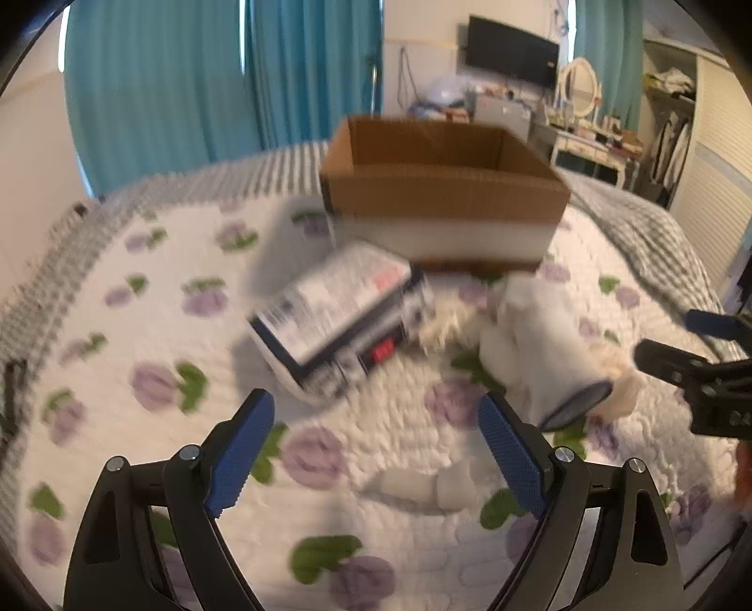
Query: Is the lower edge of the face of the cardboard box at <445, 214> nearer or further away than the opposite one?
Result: Further away.
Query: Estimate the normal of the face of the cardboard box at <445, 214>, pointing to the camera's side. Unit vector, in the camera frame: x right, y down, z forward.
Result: x=0.02, y=0.76, z=-0.64
